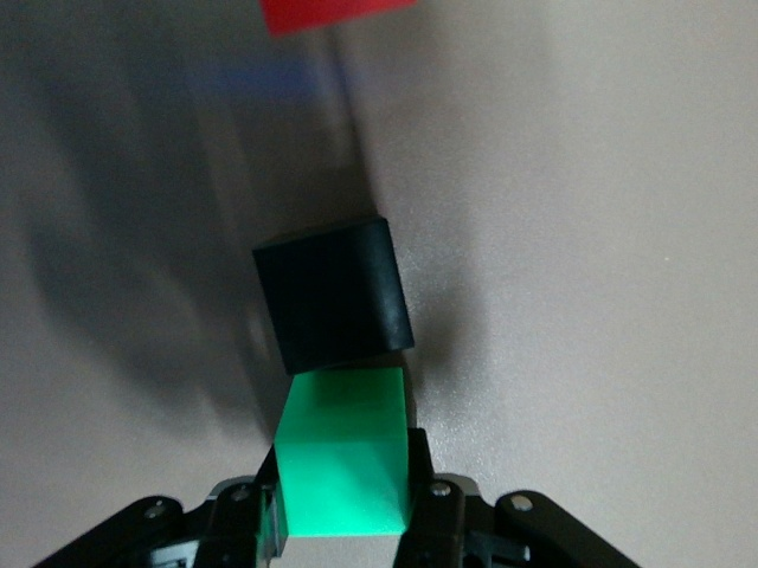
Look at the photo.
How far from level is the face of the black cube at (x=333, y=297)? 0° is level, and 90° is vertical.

3°

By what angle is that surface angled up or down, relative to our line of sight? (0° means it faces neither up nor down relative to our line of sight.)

13° down

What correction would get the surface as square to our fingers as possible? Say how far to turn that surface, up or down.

turn it 5° up

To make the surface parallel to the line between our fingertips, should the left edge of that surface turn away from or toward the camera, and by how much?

0°

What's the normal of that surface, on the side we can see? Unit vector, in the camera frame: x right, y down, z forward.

x=0.00, y=0.20, z=-0.98

